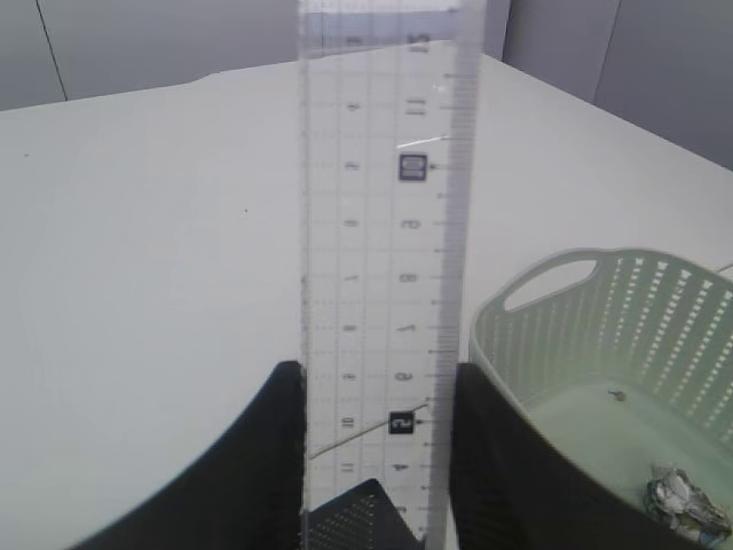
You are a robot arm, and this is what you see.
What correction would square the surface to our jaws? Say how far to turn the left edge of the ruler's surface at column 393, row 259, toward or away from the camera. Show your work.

Normal (right, down, forward): [-0.02, 0.27, -0.96]
Line between the fingertips: [1.00, 0.01, 0.00]
Result: turn it toward the camera by 1°

